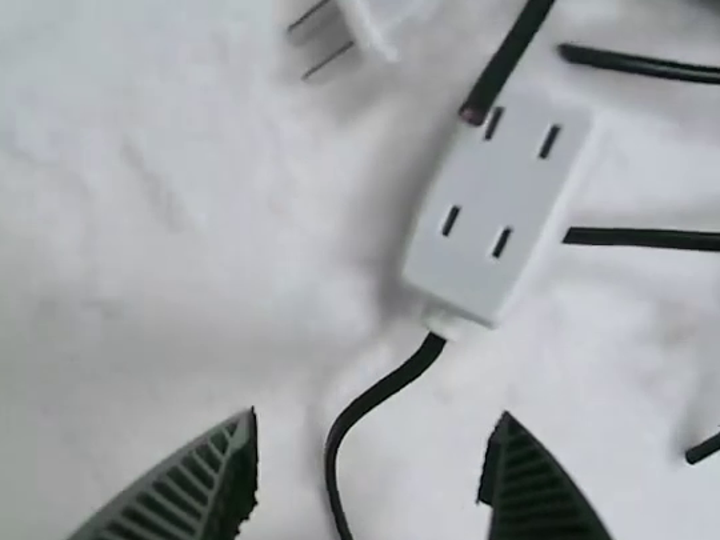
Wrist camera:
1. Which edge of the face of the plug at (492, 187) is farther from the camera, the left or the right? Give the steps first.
Normal (right, down, forward): x=-0.39, y=-0.01, z=-0.92
Result: Left.
